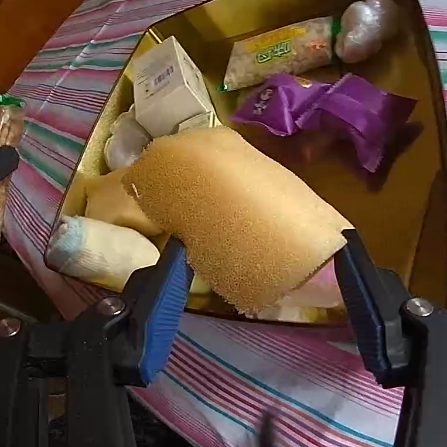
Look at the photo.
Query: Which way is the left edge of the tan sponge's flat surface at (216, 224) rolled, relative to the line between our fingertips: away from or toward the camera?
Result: Away.
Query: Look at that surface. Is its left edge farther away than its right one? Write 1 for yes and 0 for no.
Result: 1
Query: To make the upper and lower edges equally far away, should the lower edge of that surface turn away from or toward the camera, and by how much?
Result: Turn it 3° away from the camera.
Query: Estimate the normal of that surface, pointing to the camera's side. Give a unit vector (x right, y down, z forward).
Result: (-0.45, -0.05, -0.89)
